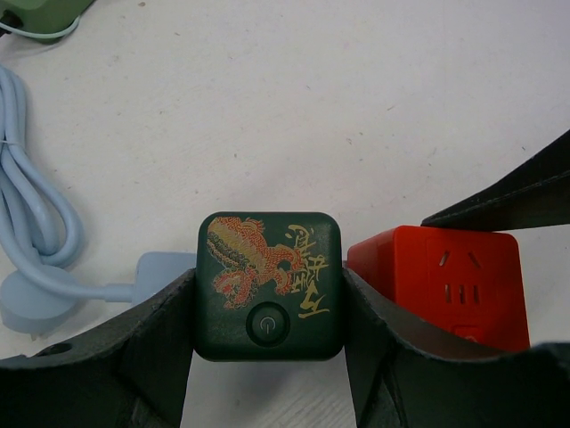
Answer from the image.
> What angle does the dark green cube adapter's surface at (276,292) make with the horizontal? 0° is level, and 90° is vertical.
11°
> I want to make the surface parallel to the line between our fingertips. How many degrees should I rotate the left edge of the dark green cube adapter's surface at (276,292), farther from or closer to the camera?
turn it 1° farther from the camera
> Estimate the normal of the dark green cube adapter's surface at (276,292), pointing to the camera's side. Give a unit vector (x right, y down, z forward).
(0.01, -0.28, -0.96)
